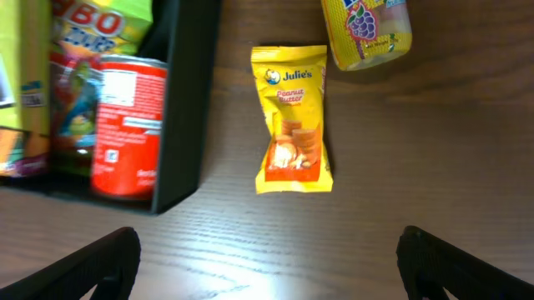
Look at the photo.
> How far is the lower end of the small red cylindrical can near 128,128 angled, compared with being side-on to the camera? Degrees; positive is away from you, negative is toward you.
4
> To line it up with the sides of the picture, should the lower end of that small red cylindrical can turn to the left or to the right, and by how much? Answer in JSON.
{"turn": "right", "degrees": 5}
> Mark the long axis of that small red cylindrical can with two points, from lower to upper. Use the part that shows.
122,199 and 135,56
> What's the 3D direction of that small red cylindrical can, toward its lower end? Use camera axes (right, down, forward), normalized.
[-0.13, 0.99, 0.08]
